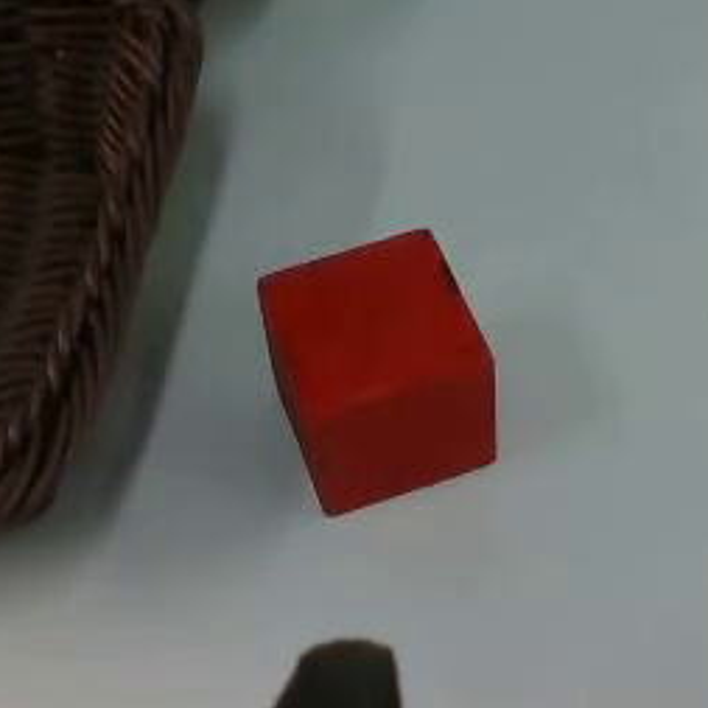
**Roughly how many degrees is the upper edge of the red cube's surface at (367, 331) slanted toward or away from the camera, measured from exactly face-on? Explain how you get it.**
Normal (right, down, forward): [-0.11, -0.61, -0.79]
Result: Away from the camera by 38 degrees.

